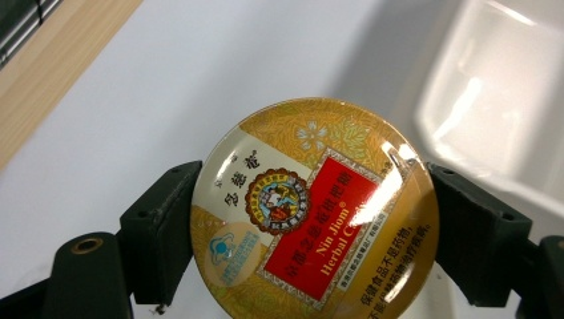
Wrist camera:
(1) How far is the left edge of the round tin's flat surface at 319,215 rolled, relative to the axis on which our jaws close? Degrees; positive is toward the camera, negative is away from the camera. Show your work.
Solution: Normal (right, down, forward): (0.00, -0.04, -1.00)
Line between the fingertips: (1.00, 0.00, 0.00)
Result: 0
